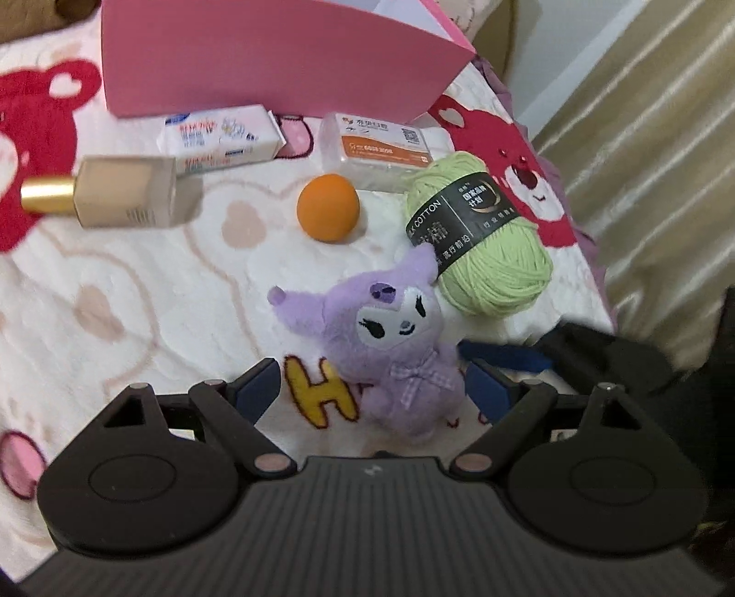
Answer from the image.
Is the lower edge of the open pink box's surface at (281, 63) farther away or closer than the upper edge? farther away
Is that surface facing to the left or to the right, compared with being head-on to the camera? right
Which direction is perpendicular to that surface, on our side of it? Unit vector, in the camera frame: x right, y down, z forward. (0.30, 0.94, -0.16)
